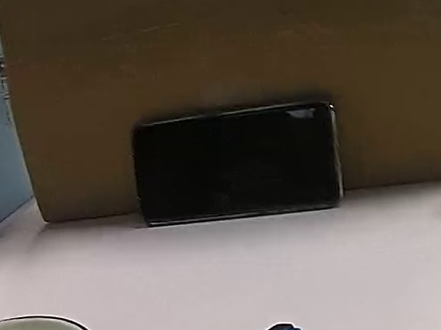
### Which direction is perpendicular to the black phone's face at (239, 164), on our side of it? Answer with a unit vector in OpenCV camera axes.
x=-0.36, y=0.07, z=-0.93

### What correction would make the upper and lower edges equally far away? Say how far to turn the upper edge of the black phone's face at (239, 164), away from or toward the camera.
turn it away from the camera by 4°

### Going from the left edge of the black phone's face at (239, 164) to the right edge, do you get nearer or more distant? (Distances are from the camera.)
nearer

